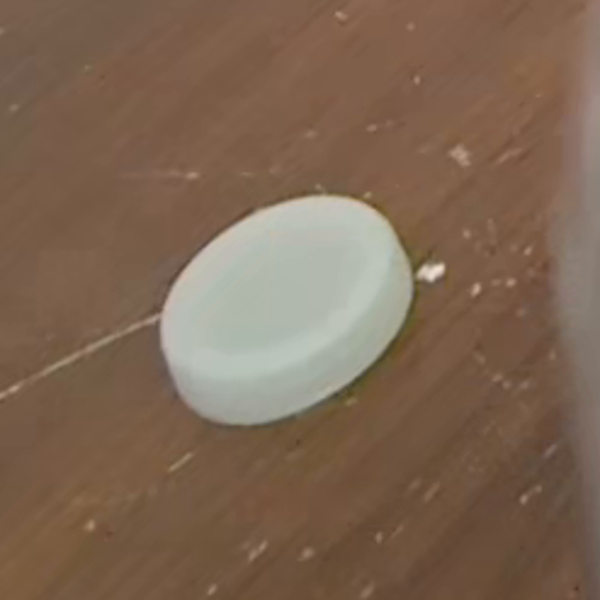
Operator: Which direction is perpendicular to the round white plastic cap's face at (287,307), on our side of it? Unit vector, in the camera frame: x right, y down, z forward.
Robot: [-0.27, -0.67, -0.69]
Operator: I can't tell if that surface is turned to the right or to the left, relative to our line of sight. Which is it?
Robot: to the left
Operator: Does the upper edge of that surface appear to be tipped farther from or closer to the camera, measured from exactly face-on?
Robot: farther from the camera
